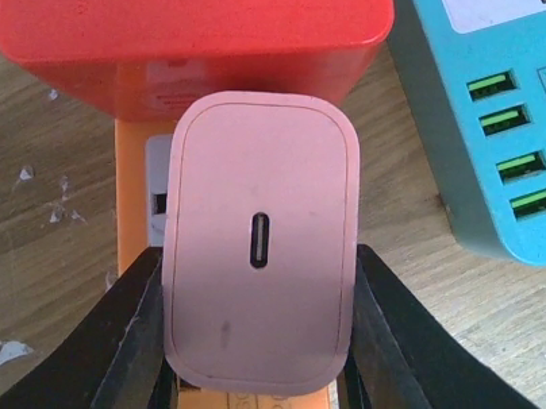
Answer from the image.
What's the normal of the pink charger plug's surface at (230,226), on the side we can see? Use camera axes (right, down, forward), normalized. x=0.02, y=0.10, z=-0.99
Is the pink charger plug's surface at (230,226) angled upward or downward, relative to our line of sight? downward
